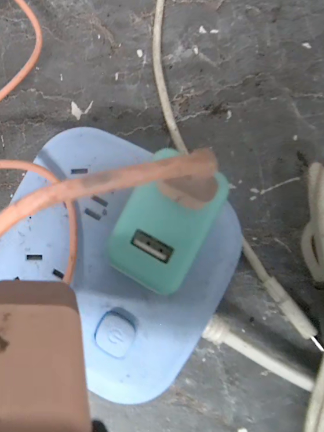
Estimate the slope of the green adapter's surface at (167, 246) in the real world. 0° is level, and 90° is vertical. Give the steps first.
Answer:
Normal (right, down, forward): (0.00, -0.08, -1.00)
Up: (0.09, -0.08, -0.99)
Result: 6 degrees
